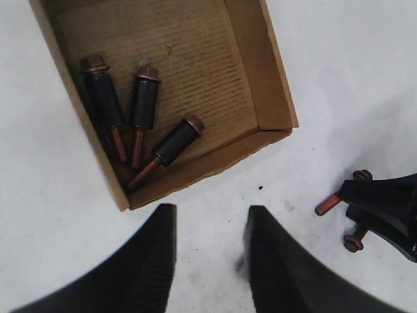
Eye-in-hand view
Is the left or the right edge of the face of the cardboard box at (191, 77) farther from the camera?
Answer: Right
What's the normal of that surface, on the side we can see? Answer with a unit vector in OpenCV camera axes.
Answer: x=0.45, y=0.04, z=-0.89
